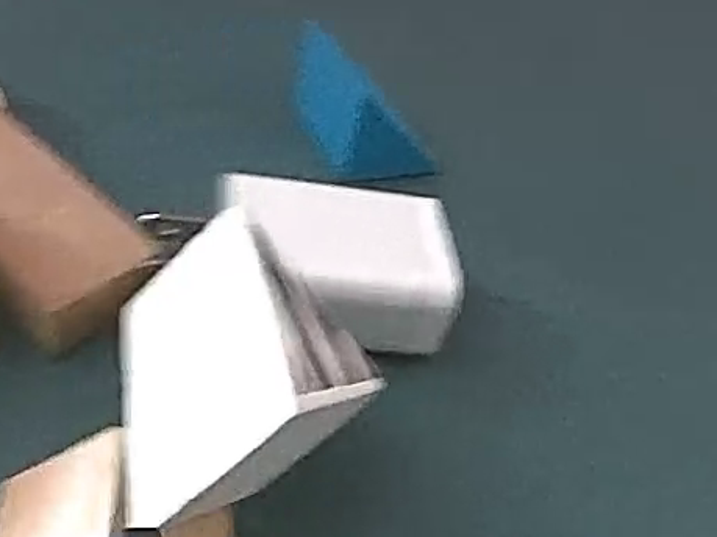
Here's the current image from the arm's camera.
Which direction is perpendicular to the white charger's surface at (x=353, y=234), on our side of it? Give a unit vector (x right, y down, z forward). [0.26, -0.66, -0.71]
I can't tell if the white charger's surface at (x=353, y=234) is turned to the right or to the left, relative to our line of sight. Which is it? right
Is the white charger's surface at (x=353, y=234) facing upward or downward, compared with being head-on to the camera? up
